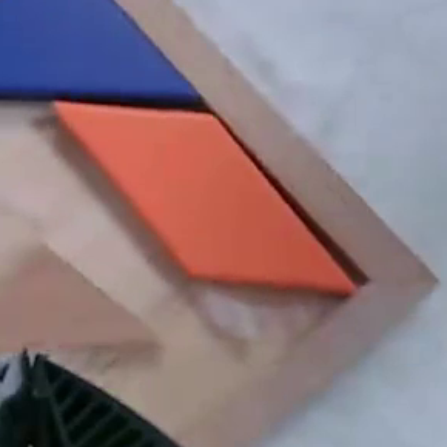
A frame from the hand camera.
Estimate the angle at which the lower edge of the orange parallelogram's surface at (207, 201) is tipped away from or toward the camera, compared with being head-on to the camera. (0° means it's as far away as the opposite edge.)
Toward the camera by 6°
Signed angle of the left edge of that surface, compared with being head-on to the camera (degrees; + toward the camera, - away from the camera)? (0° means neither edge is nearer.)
5
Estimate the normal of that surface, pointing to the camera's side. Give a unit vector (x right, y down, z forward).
(0.11, -0.08, -0.99)
